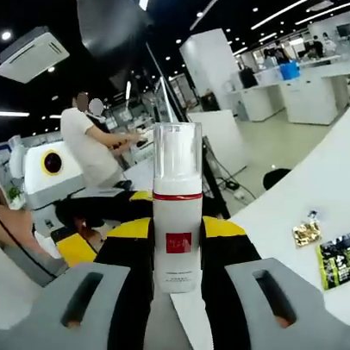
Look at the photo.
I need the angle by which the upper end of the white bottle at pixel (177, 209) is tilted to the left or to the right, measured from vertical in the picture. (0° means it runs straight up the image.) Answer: 1 degree right
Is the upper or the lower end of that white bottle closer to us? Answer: upper
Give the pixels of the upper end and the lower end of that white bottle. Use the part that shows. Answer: (179, 123) and (175, 293)
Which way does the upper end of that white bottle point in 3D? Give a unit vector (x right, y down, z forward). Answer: x=0.02, y=-0.97, z=-0.24
